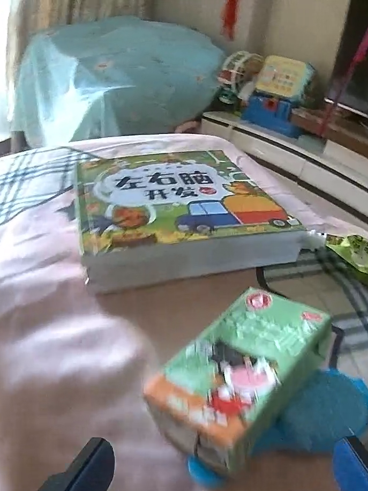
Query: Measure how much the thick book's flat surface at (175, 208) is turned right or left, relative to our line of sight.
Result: 7 deg right.
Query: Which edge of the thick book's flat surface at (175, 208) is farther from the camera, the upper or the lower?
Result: The upper edge.
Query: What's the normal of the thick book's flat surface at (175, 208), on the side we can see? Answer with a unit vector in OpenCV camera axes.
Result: [0.07, -0.82, -0.57]
